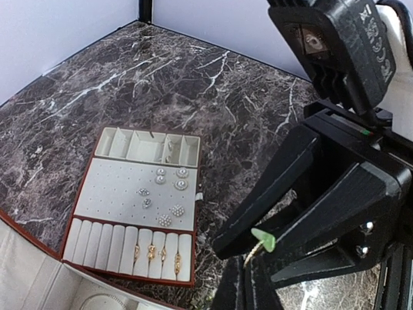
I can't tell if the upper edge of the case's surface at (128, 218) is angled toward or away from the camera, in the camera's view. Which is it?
away from the camera
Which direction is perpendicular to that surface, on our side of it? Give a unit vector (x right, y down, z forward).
x=0.08, y=-0.62, z=-0.78
